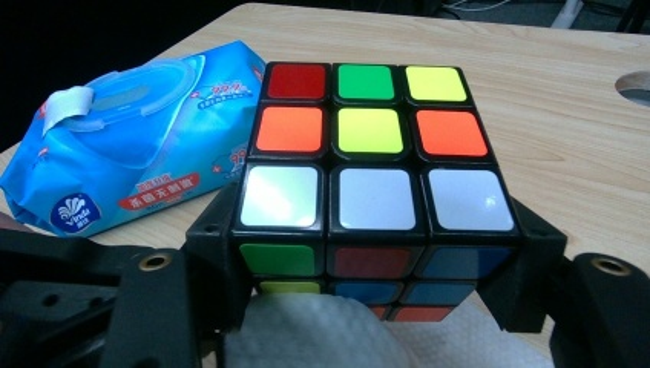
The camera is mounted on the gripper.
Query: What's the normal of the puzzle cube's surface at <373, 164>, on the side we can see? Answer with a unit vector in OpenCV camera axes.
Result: (0.01, -0.56, -0.83)
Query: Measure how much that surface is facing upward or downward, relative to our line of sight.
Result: Upward by 38 deg.
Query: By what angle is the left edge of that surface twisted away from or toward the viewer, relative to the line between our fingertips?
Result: 0 deg.
